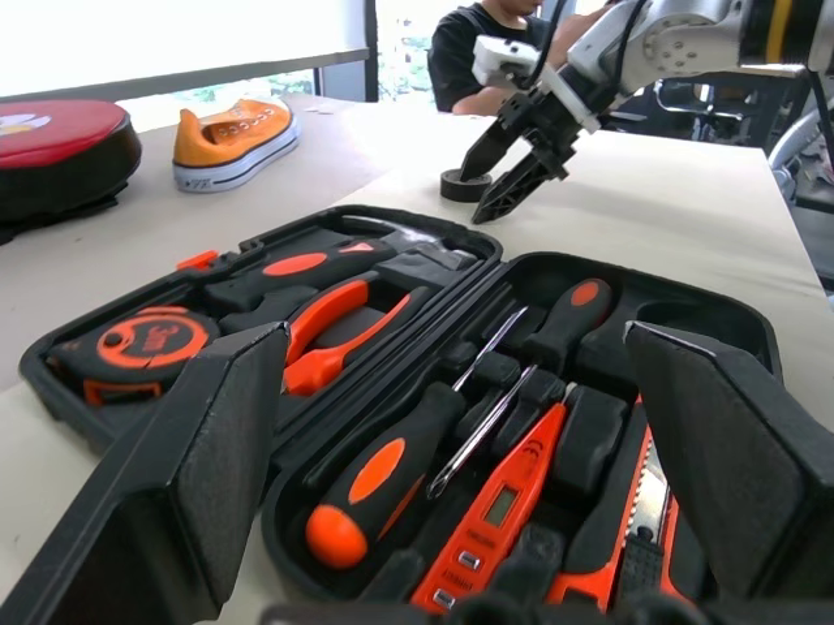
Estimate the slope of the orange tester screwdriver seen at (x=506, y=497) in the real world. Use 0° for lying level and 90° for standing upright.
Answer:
1 deg
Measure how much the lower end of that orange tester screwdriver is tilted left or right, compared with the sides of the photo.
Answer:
32 deg left
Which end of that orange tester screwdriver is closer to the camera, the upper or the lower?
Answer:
lower
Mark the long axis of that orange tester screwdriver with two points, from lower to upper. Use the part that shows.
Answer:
(x=430, y=619) and (x=575, y=385)
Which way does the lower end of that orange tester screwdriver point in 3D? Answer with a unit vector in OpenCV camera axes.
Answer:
(-0.54, 0.42, -0.73)
